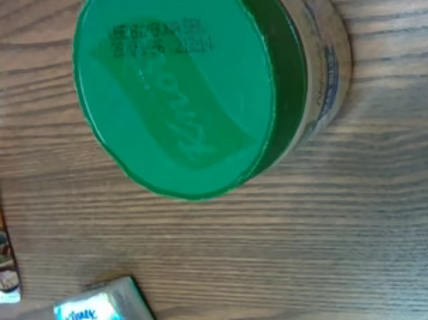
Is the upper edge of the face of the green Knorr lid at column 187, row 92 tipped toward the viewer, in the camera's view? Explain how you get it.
Normal (right, down, forward): x=-0.49, y=0.26, z=-0.83
Result: Yes
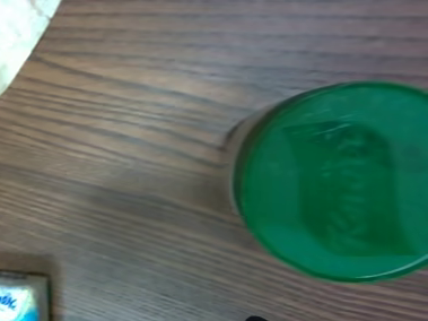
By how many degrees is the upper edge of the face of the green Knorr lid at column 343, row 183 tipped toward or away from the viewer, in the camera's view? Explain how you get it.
Normal (right, down, forward): x=0.06, y=0.07, z=-1.00
Result: 8 degrees toward the viewer
